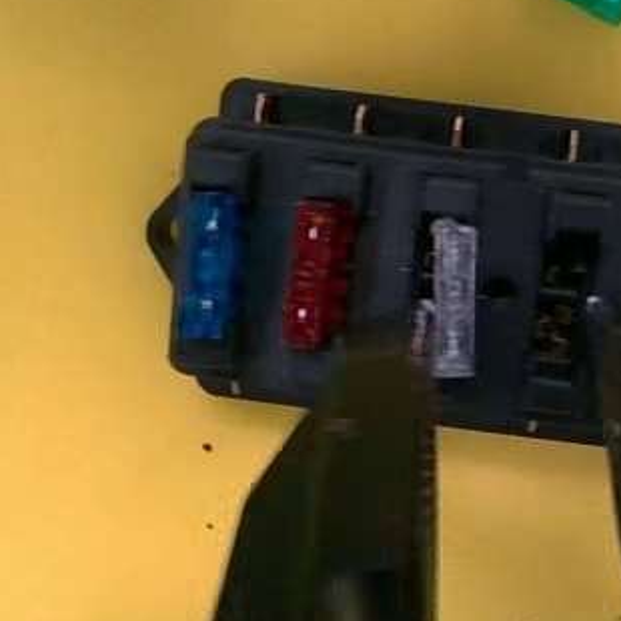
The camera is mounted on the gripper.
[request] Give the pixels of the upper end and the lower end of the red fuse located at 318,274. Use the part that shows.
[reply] 328,200 and 309,349
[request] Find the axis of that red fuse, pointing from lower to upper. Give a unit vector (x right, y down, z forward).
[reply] [0.11, -0.97, -0.22]
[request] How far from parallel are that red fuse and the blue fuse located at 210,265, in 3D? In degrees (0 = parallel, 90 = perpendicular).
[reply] 12 deg
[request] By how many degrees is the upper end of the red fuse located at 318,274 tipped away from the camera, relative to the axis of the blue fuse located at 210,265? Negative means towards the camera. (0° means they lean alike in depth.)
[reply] -11
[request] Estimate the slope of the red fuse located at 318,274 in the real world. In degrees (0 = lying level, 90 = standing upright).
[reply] 3 deg
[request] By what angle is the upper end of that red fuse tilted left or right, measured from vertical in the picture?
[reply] 7 deg right
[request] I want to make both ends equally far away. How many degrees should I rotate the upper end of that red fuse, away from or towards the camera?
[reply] turn it 10 deg away from the camera
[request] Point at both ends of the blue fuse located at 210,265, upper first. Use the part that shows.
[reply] 215,190 and 205,340
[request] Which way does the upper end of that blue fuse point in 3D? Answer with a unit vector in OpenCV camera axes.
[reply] [0.05, -1.00, -0.02]
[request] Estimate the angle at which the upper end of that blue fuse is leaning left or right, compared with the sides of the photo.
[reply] 4 deg right
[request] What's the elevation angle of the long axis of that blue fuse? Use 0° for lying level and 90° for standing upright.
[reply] 8 deg
